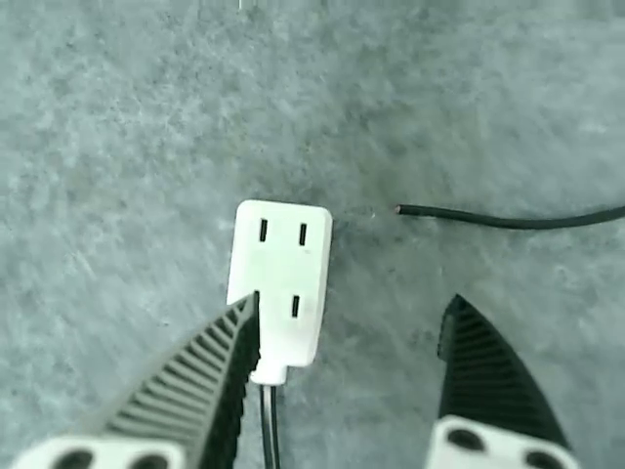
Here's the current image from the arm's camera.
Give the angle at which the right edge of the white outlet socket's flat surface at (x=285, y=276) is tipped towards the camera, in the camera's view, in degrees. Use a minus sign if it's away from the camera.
5

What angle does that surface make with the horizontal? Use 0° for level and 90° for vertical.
2°

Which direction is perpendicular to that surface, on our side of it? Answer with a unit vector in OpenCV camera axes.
[-0.02, 0.01, -1.00]

